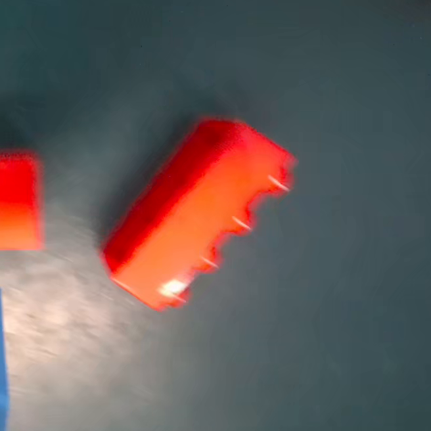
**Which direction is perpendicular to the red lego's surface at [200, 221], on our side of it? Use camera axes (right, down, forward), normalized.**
[0.33, 0.22, -0.92]

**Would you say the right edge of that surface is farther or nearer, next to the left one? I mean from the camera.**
Farther

